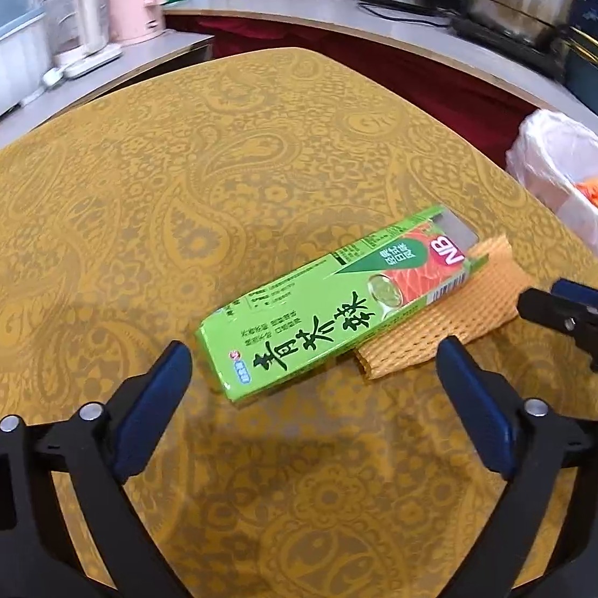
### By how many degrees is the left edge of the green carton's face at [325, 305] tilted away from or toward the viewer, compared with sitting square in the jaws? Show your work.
Normal (right, down, forward): x=-0.06, y=-0.41, z=-0.91
Line between the fingertips: x=1.00, y=0.01, z=-0.02
Result: Away by 2°

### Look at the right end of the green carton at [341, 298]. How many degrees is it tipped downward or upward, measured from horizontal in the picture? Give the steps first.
Ends: right [471, 226]; left [208, 363]
Result: Up by 28°

